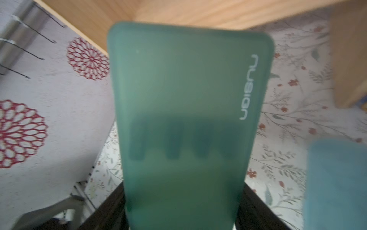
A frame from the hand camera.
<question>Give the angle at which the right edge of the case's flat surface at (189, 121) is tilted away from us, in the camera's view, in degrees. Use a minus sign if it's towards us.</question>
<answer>5</answer>
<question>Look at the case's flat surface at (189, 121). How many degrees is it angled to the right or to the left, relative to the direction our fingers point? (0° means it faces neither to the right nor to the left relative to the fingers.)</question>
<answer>right by 2°</answer>
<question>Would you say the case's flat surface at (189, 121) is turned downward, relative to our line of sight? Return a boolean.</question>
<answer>true</answer>
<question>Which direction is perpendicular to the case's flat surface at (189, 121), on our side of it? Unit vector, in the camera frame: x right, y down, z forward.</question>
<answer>(0.04, 0.31, -0.95)</answer>
